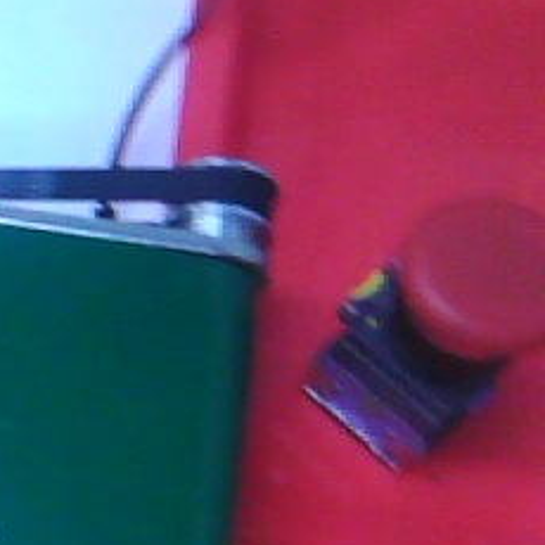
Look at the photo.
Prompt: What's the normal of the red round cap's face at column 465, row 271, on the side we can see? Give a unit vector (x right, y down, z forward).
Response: x=0.22, y=-0.39, z=-0.89

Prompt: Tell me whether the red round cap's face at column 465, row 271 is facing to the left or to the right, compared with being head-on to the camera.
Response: Right

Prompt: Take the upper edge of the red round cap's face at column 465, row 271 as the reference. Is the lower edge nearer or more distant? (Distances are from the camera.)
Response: Nearer

